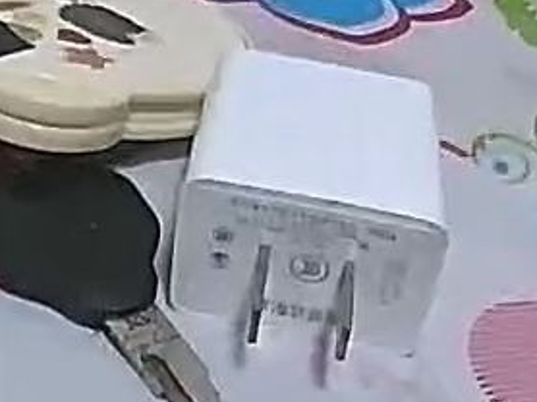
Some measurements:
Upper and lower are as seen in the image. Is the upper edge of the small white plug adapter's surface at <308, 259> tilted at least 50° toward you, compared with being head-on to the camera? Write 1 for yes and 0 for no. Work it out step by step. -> Normal (right, down, forward): x=-0.08, y=0.52, z=-0.85
Result: 0
